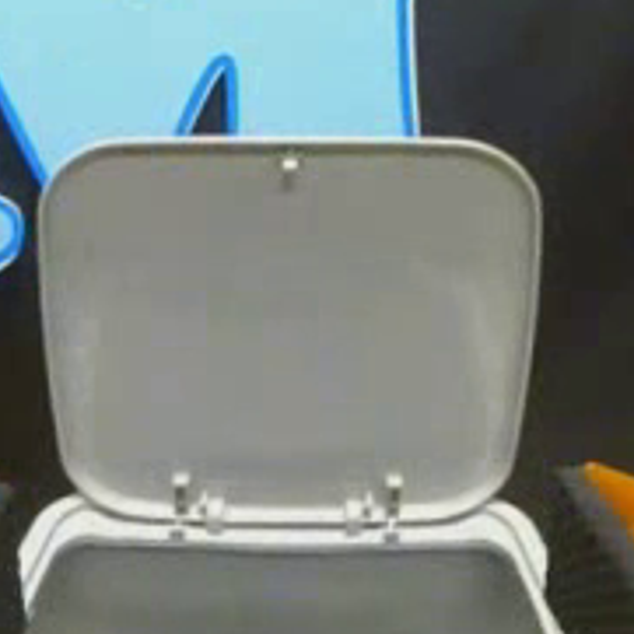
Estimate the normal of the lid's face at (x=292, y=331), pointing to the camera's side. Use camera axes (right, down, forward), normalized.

[-0.01, 0.49, -0.87]

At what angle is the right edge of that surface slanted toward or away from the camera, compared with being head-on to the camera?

2° toward

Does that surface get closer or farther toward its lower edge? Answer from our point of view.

farther

